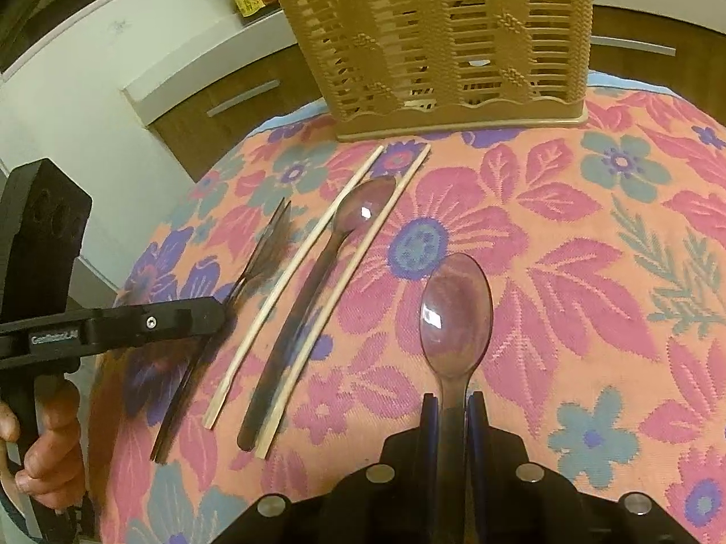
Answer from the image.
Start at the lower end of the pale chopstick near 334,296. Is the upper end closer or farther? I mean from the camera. Farther.
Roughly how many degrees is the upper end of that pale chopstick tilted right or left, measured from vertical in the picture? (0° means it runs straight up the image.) Right by 29°.
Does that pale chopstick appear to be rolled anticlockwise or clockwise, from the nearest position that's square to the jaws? Clockwise.
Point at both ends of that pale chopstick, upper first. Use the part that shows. 430,145 and 257,457
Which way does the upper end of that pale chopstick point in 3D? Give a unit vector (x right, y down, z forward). x=0.46, y=-0.80, z=0.38
